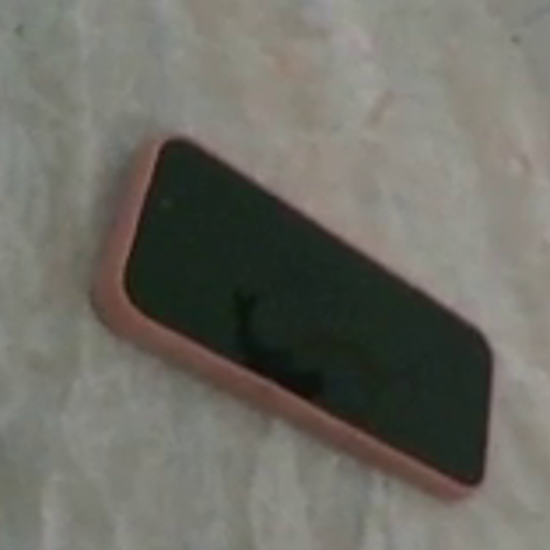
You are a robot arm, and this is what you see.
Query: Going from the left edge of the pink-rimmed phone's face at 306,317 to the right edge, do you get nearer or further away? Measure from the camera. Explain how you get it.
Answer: Normal (right, down, forward): x=0.65, y=-0.37, z=-0.67
Result: further away
